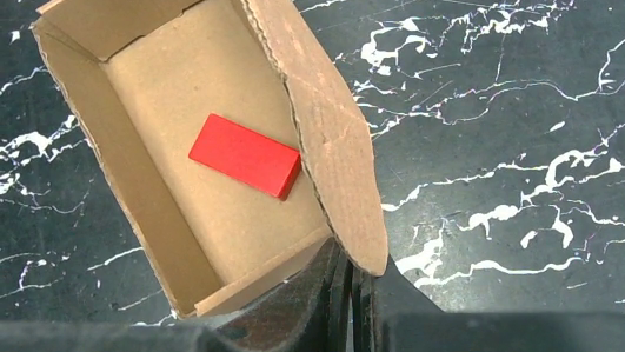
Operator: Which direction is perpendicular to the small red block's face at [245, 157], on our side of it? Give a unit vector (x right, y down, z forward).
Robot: (-0.16, -0.21, -0.97)
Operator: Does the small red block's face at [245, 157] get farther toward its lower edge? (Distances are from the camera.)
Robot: Nope
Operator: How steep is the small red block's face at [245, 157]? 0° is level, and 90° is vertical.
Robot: 1°
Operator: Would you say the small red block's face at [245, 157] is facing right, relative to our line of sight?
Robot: Nope
